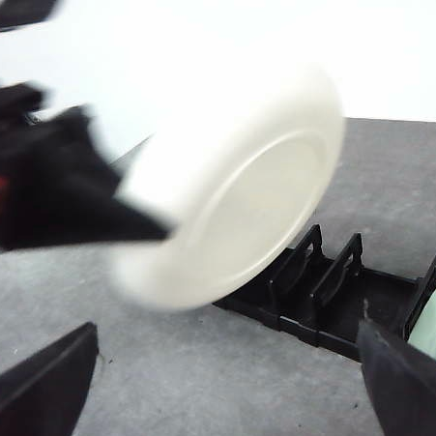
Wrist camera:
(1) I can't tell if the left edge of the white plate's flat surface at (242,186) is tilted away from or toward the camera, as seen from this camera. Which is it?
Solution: toward the camera
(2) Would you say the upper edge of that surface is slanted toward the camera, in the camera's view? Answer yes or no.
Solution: yes
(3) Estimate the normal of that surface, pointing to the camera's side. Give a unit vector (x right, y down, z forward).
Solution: [0.66, 0.55, -0.51]
